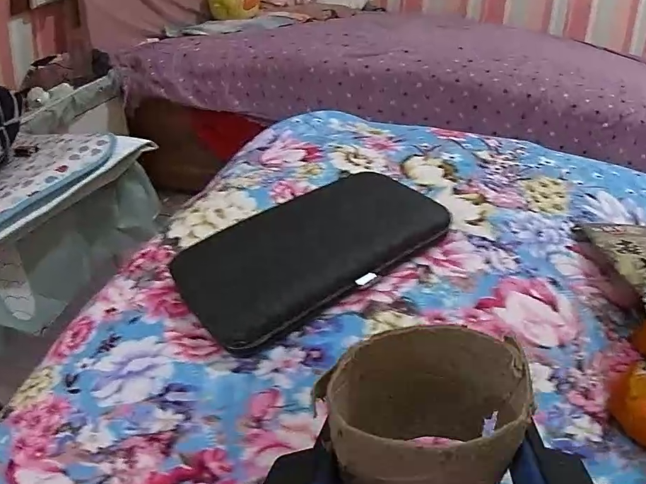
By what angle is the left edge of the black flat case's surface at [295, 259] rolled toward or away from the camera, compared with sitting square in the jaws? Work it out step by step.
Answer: Normal (right, down, forward): [-0.01, -0.78, -0.62]
Line between the fingertips: [0.98, -0.01, -0.22]
Result: Toward by 8 degrees.
